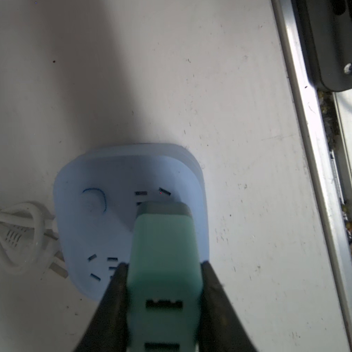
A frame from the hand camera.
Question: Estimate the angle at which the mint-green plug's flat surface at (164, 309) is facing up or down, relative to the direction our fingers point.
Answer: Up by 19 degrees

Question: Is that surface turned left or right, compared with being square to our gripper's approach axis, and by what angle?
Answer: Left by 3 degrees

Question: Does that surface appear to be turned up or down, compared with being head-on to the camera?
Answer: Down

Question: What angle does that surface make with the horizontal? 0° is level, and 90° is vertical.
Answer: 9 degrees

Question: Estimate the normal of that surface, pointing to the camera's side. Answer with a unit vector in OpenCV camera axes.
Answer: [0.03, 0.28, -0.96]

